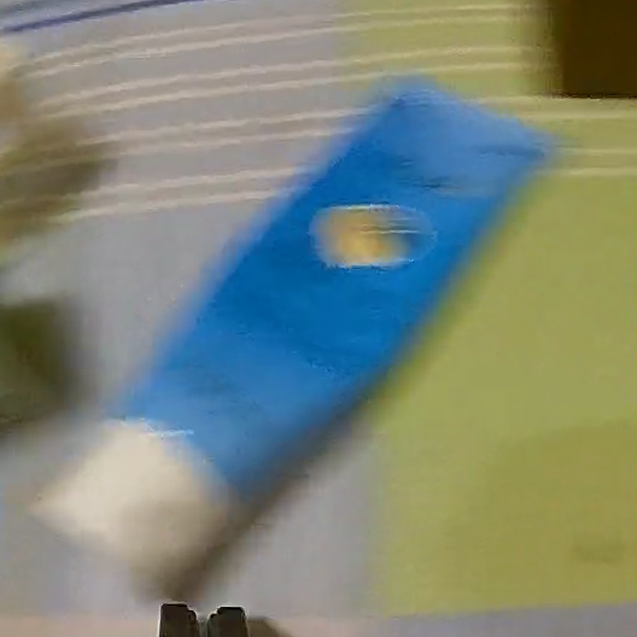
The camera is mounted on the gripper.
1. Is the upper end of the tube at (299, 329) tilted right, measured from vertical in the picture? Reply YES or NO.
YES
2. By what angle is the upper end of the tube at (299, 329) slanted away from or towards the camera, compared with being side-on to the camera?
away from the camera by 31°
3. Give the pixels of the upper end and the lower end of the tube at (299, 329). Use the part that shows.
(493, 87) and (103, 570)
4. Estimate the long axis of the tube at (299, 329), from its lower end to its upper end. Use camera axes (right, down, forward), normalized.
[0.55, -0.68, 0.48]
